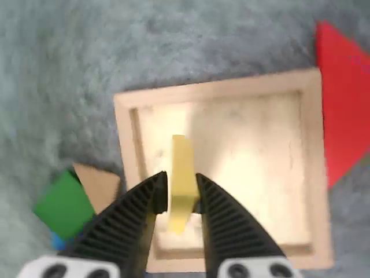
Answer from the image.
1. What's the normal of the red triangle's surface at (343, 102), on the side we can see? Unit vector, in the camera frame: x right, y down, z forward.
x=-0.19, y=0.18, z=-0.96
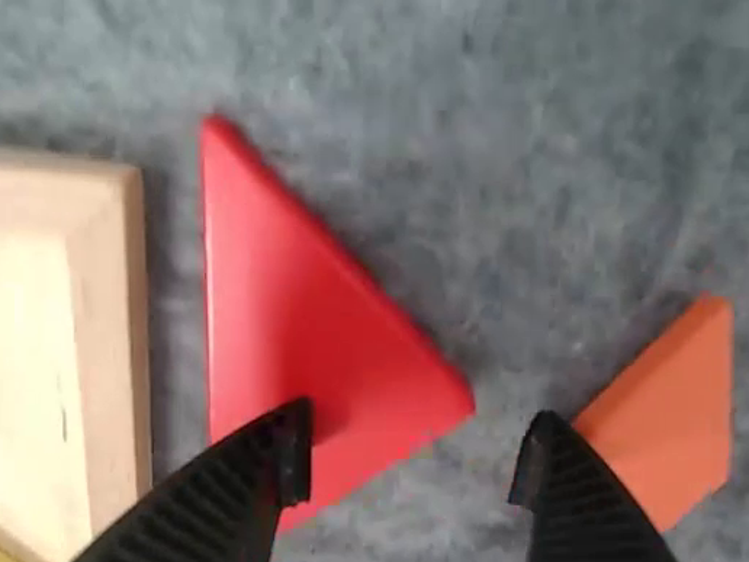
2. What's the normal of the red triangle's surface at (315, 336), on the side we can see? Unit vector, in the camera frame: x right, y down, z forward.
x=-0.01, y=0.46, z=-0.89
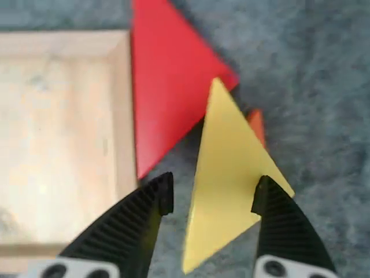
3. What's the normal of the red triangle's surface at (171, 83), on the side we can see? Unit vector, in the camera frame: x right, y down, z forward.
x=-0.06, y=0.19, z=-0.98
